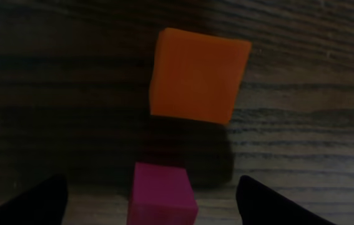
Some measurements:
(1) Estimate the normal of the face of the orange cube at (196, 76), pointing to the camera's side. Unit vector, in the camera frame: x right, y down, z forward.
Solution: x=0.15, y=0.34, z=-0.93
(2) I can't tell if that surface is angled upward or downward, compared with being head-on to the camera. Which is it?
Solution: down
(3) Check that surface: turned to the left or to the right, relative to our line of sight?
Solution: right
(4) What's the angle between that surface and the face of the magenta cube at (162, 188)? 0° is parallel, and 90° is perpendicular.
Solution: 90 degrees
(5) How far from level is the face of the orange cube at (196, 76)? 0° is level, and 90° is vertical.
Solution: 1 degree
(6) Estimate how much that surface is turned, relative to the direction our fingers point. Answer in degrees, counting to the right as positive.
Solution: 5
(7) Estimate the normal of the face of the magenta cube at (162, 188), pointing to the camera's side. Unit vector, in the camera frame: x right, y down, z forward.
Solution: x=0.18, y=-0.93, z=-0.31
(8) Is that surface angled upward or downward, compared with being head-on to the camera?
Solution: up
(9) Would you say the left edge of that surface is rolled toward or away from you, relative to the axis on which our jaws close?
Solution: toward
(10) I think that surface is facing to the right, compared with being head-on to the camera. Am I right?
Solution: yes
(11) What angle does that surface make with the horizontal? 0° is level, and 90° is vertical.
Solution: 89 degrees
